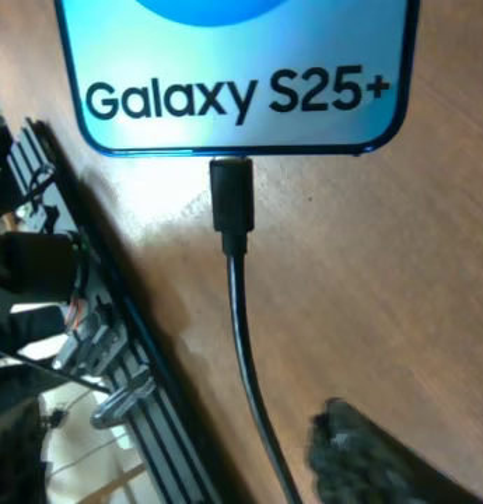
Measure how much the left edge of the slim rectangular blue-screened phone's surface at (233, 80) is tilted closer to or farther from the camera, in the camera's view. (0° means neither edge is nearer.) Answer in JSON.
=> {"direction": "farther", "degrees": 12}
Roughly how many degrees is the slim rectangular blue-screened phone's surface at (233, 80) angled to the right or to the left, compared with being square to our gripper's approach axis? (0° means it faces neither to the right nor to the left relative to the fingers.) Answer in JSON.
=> {"direction": "left", "degrees": 17}
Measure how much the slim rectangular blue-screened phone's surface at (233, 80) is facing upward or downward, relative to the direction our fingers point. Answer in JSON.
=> {"direction": "down", "degrees": 4}
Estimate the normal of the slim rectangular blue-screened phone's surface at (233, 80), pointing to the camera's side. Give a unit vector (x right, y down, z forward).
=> (-0.20, 0.46, -0.86)
